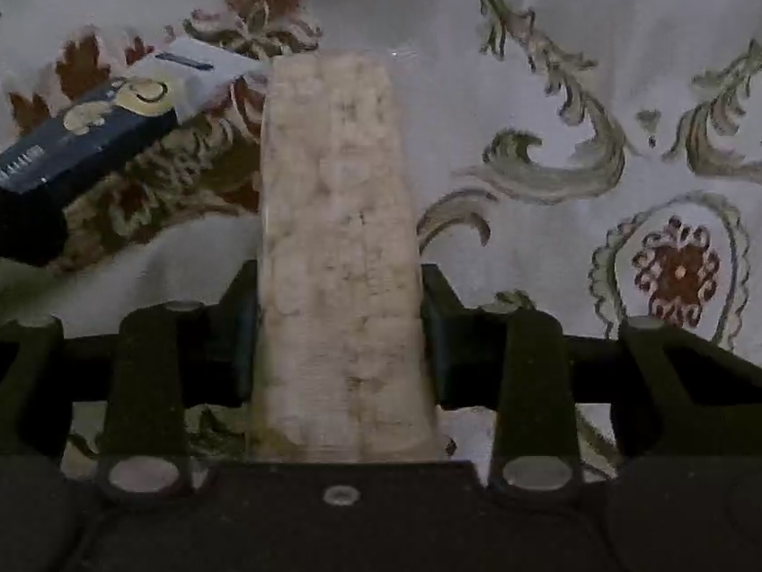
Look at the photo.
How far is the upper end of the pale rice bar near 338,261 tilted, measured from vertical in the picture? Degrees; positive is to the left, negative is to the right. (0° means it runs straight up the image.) 1
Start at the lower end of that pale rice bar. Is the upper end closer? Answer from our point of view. No
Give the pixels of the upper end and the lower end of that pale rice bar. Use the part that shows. 334,54 and 343,466
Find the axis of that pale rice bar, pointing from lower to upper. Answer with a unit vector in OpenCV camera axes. (-0.06, -0.82, 0.57)
